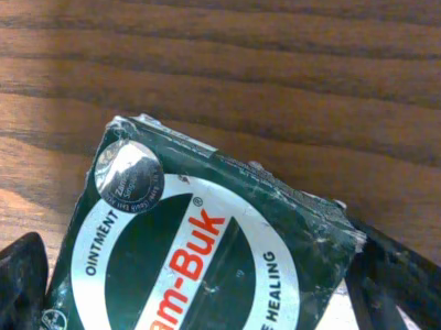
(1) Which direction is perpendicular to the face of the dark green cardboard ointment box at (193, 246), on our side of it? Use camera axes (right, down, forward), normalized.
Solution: [-0.07, 0.14, -0.99]
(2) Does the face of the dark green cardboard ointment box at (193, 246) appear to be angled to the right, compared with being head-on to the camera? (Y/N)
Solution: N
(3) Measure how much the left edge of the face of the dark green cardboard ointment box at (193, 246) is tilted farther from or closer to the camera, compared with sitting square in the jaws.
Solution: Farther from the camera by 9°.
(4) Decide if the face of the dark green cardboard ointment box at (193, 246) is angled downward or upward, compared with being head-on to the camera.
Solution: Downward.
